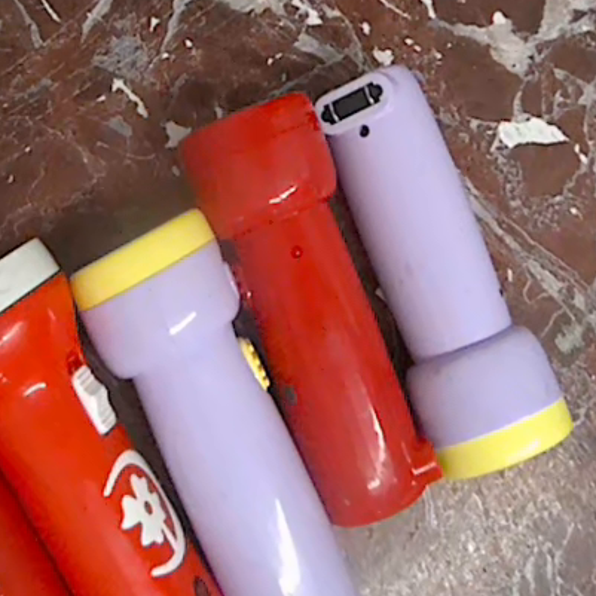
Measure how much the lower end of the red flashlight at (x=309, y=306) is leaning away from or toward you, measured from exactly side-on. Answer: 7° away.
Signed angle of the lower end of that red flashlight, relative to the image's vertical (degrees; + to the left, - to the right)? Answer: -20
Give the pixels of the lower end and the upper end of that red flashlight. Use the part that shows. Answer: (x=388, y=517) and (x=237, y=113)
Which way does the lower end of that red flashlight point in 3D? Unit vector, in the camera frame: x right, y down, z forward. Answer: [0.37, 0.92, 0.11]
